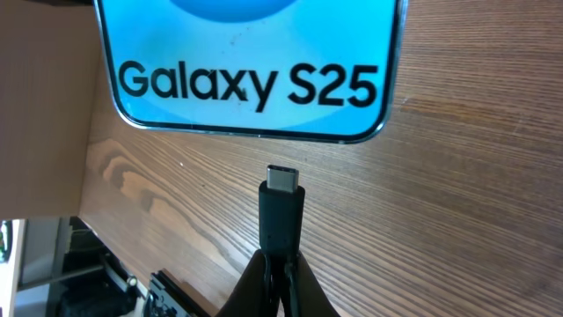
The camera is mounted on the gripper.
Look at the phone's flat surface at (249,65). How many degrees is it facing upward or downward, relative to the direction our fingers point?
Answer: up by 4 degrees
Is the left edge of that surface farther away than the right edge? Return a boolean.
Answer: true
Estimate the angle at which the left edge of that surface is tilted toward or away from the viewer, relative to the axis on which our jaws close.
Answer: away by 11 degrees
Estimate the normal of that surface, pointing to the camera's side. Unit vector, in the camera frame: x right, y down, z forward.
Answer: (-0.18, 0.34, -0.92)
